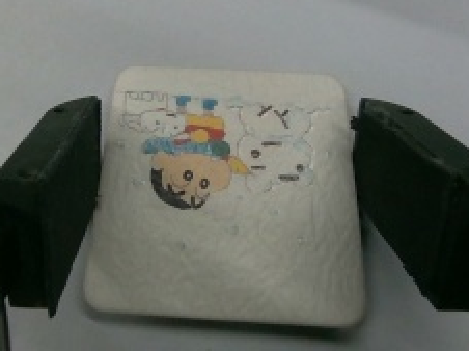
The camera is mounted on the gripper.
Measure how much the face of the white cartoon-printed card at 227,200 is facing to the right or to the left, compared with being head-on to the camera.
Right by 4 degrees.
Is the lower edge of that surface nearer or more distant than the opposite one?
Nearer.
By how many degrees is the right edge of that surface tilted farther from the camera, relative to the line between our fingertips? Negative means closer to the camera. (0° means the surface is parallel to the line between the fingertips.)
-1
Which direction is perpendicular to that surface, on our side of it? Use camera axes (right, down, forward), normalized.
x=0.08, y=-0.24, z=-0.97
